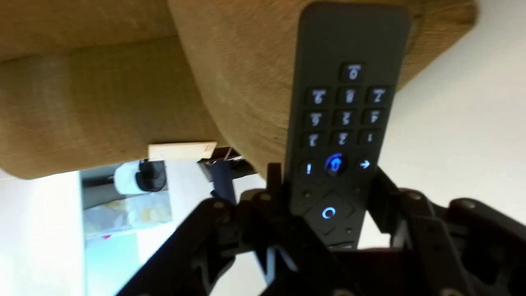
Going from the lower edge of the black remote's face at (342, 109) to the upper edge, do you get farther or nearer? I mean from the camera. Nearer.
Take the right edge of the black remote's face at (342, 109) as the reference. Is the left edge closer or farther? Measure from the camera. Closer.
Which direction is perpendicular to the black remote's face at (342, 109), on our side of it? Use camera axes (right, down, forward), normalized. x=0.15, y=0.39, z=-0.91
